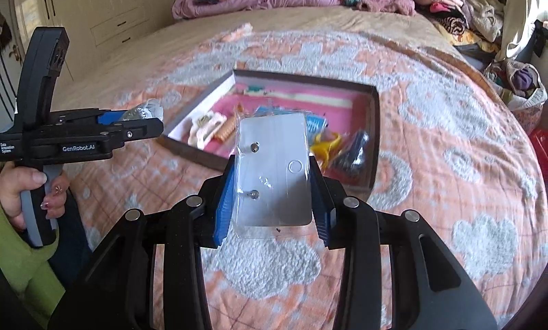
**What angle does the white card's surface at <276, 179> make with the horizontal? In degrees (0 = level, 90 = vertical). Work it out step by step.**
Normal (right, down, forward): [-0.12, -0.17, -0.98]
Up: [-0.09, -0.63, -0.77]
Result: 30°

